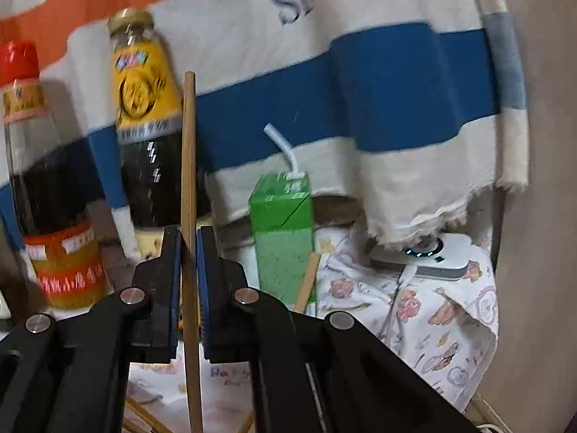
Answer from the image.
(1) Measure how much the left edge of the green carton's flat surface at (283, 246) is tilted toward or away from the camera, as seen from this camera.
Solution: Away from the camera by 2°.
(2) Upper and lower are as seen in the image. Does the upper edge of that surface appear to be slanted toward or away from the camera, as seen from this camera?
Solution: Toward the camera.
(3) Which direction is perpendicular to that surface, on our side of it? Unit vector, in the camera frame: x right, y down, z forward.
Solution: x=-0.01, y=0.34, z=-0.94
